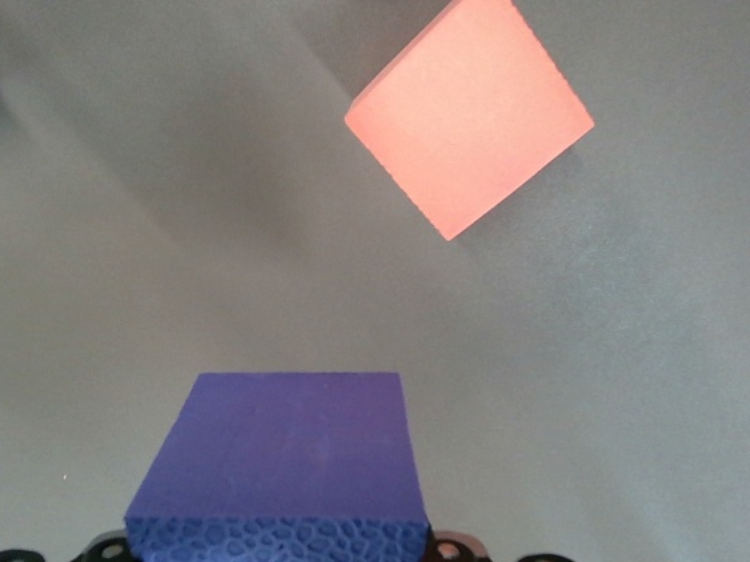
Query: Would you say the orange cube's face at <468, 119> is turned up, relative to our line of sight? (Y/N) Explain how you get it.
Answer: Normal (right, down, forward): x=-0.05, y=0.43, z=-0.90
Result: N
